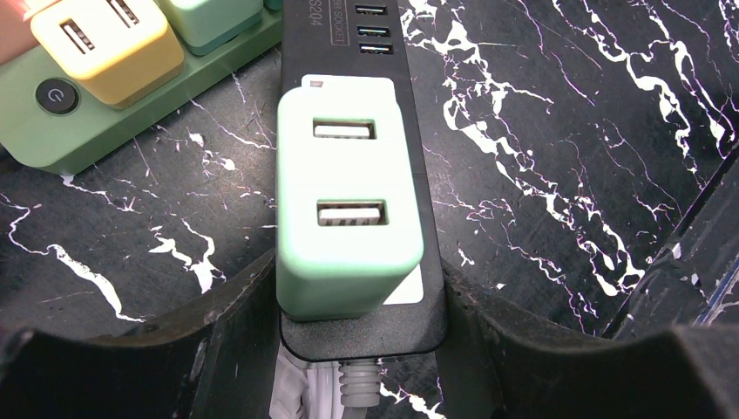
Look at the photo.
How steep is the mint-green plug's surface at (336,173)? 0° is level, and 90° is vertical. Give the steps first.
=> Normal (right, down, forward): (0.20, -0.37, -0.91)
Up: (0.29, -0.01, -0.96)
Result: 22 degrees
